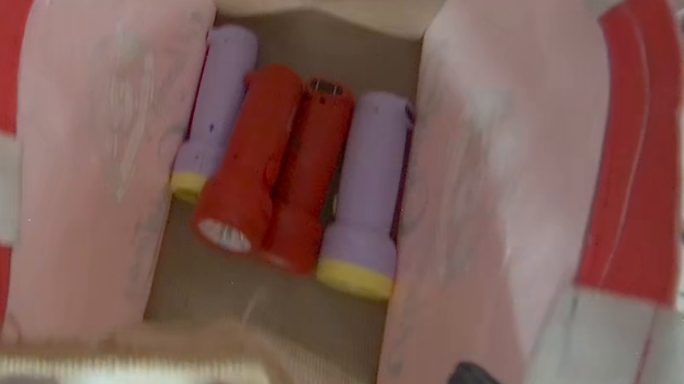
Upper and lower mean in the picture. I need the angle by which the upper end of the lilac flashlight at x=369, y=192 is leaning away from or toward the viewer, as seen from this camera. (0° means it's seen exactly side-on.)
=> away from the viewer by 16°
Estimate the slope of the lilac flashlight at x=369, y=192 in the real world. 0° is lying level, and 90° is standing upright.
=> 5°
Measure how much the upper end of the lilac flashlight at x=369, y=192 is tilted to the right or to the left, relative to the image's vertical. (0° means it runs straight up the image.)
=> to the right by 9°
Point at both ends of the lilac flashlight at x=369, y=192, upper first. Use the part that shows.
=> x=385, y=92 and x=353, y=294
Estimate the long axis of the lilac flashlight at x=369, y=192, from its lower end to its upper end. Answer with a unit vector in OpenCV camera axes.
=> x=0.20, y=-0.94, z=0.26
